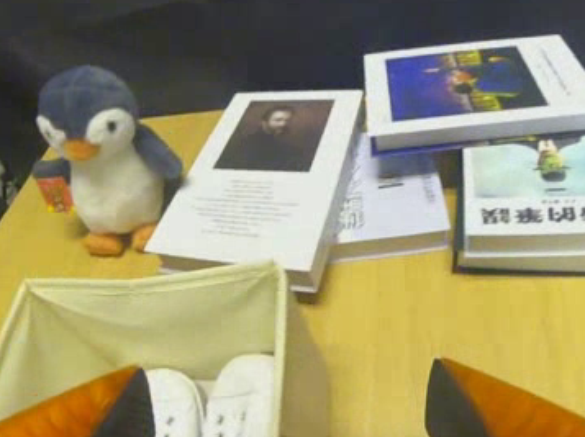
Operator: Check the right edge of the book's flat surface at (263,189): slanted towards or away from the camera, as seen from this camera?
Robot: towards the camera
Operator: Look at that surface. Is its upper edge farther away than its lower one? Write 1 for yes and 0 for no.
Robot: 1
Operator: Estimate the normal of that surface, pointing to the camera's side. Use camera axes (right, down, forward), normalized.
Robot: (-0.21, -0.66, -0.72)
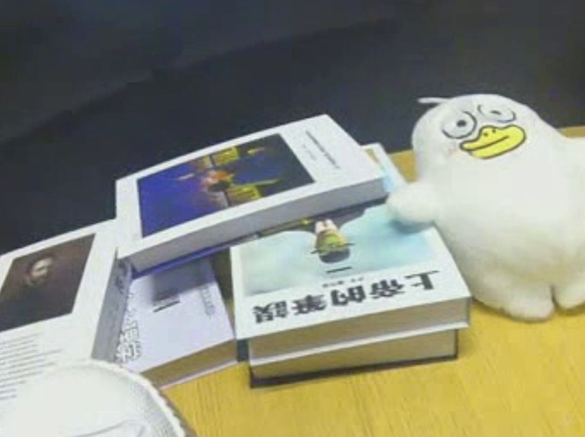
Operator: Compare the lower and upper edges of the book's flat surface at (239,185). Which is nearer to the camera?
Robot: the lower edge
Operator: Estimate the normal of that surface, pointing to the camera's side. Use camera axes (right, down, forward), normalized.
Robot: (-0.24, -0.79, -0.56)
